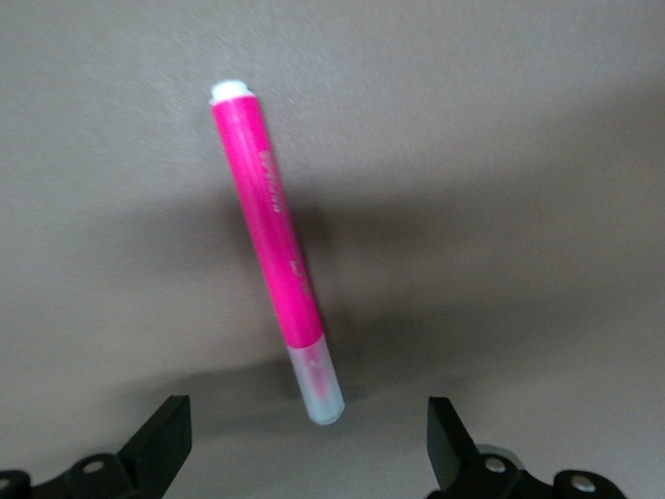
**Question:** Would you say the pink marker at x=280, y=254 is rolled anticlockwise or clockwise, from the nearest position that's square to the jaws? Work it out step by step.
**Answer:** Ends: lower x=333, y=422; upper x=226, y=80
Axis, upper to lower (right, down, forward): [0.25, 0.93, 0.26]
Fingers: [0.01, -0.08, 1.00]
Result: Anticlockwise.

